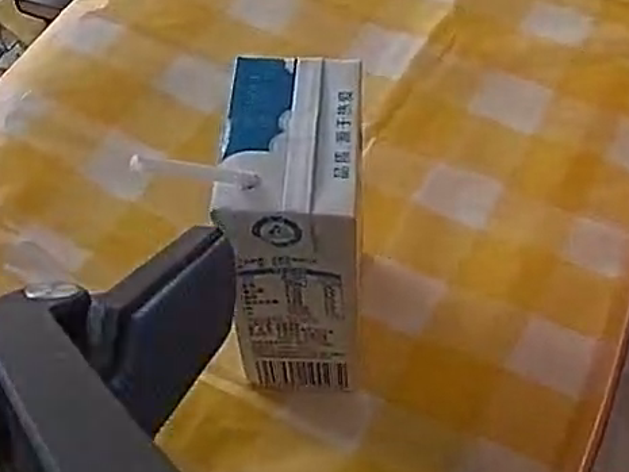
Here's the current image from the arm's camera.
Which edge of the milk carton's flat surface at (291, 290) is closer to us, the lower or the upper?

The upper edge

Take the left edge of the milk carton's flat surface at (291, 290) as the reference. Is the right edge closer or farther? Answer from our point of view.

Closer

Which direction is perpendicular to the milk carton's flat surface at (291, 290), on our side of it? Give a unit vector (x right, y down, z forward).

(-0.07, 0.80, -0.60)

